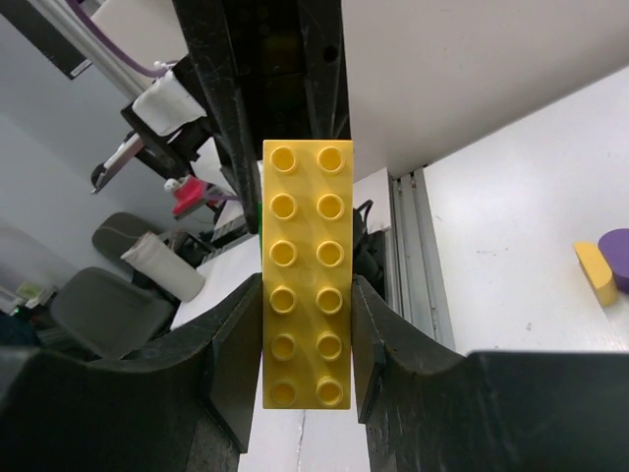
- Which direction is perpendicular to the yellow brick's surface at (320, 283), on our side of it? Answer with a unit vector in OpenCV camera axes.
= (0.01, 0.06, -1.00)
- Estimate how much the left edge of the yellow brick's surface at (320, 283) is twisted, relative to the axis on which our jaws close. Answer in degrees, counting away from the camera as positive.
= -2
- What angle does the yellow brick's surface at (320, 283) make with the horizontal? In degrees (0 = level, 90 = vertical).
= 64 deg.
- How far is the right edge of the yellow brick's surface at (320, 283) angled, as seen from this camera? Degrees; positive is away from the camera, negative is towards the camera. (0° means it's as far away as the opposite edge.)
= 2
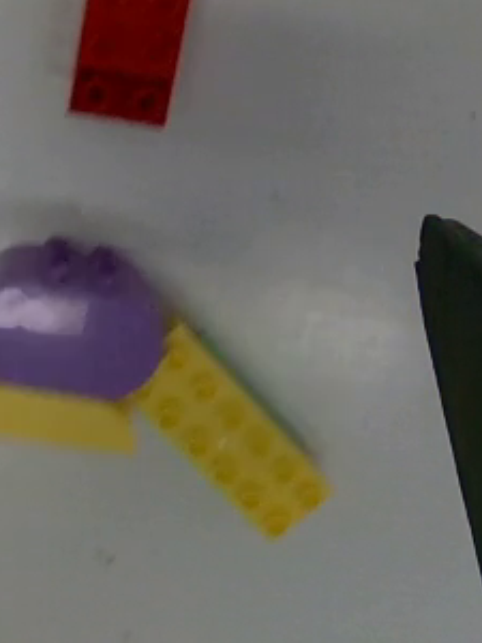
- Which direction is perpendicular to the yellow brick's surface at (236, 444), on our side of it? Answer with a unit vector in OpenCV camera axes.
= (0.25, 0.40, -0.88)
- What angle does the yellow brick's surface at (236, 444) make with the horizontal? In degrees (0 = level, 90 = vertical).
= 5 deg.
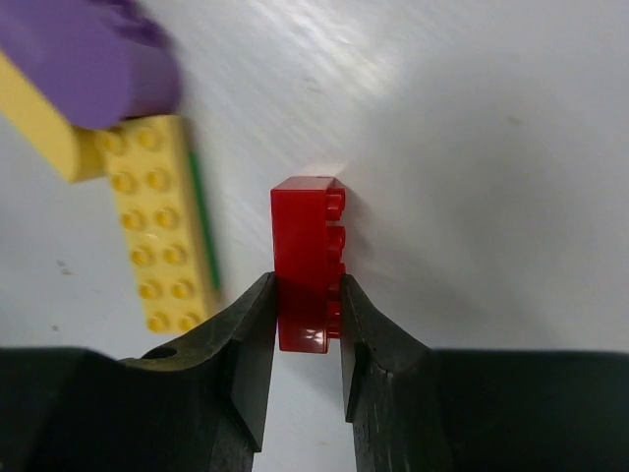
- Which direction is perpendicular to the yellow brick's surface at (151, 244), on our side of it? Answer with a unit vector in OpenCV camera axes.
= (-0.16, 0.30, -0.94)
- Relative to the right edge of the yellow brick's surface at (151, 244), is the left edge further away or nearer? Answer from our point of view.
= Further away.
